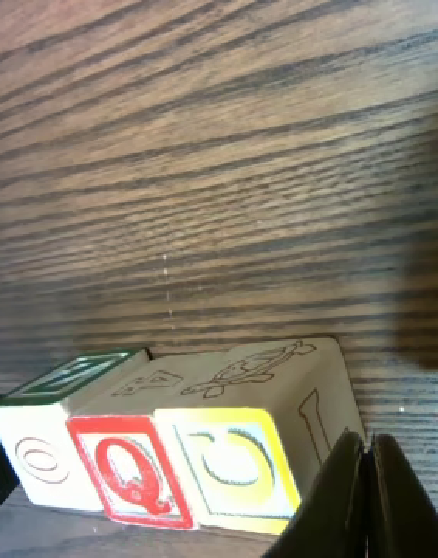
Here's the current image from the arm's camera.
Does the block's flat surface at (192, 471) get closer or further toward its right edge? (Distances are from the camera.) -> Closer.
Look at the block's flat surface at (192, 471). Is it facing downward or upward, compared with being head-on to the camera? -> Downward.
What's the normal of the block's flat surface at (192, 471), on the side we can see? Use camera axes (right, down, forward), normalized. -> [-0.59, 0.32, -0.74]
